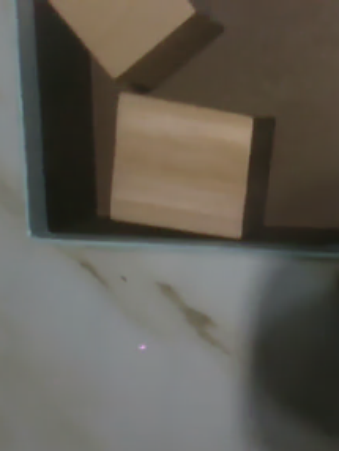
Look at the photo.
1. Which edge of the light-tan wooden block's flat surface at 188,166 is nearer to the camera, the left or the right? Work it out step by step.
Normal (right, down, forward): (-0.29, 0.16, -0.94)
Result: Right.
